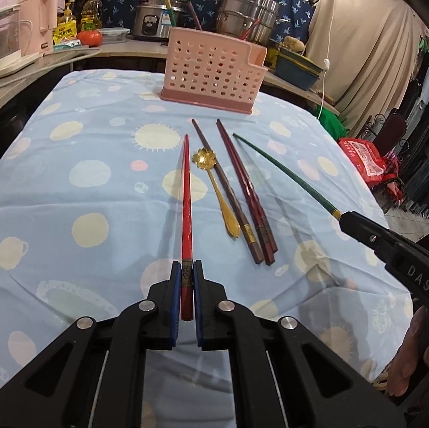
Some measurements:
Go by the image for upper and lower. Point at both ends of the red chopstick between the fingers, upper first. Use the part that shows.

(186, 134) and (187, 320)

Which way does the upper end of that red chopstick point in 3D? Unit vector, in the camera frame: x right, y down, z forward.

[-0.11, -0.65, 0.75]

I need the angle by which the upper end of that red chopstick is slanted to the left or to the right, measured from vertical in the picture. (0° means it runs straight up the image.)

0°

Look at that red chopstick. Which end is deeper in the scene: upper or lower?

Upper

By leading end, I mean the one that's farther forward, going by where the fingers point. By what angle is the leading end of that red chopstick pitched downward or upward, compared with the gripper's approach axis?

Up by 25°

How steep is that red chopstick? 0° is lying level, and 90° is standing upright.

14°

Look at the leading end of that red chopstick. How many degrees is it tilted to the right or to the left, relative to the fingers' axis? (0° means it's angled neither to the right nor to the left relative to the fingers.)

0°

